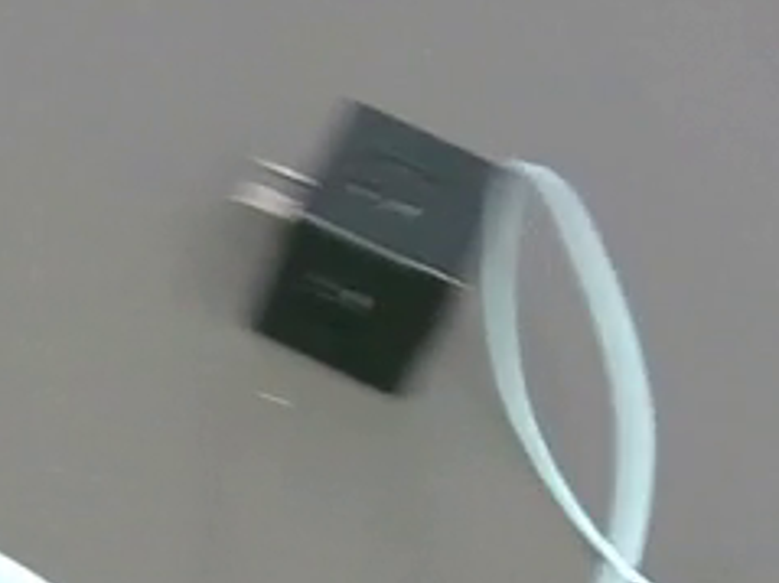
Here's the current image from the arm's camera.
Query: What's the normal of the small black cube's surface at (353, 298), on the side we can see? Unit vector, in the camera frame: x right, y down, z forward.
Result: x=-0.31, y=0.66, z=-0.69
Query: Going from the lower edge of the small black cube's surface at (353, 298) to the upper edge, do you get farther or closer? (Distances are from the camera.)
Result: closer
